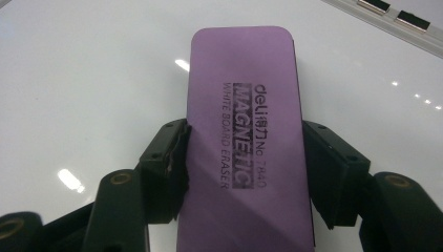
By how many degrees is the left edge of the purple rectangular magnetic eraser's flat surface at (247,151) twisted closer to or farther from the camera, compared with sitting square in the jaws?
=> Farther by 4°
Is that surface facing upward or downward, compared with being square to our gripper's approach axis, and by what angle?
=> Up by 33°
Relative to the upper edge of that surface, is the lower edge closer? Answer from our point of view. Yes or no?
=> Yes
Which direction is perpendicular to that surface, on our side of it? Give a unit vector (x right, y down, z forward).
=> [-0.06, -0.26, -0.96]
